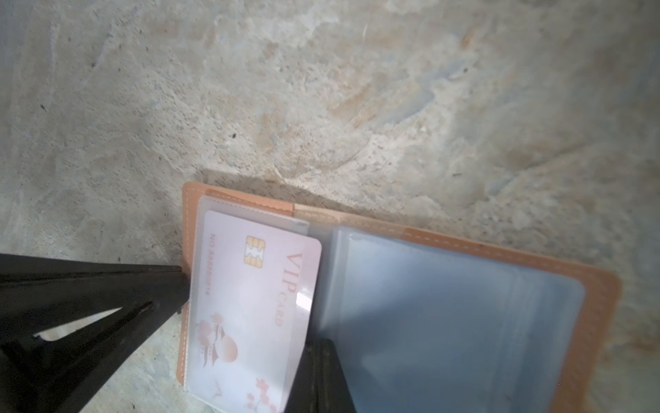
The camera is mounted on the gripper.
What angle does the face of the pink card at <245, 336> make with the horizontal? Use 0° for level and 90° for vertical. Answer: 2°
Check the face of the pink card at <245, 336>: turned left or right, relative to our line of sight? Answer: Left
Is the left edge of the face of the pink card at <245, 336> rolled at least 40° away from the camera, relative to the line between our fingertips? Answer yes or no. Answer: No
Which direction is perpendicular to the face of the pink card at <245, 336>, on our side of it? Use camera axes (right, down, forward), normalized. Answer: (-0.26, 0.00, -0.97)
